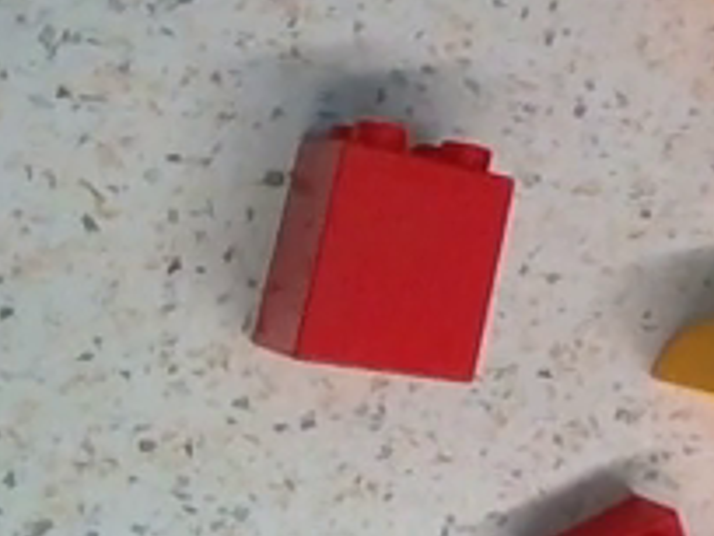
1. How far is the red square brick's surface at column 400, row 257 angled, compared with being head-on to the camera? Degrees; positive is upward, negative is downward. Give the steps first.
Normal (right, down, forward): x=0.25, y=0.04, z=-0.97
Result: -2
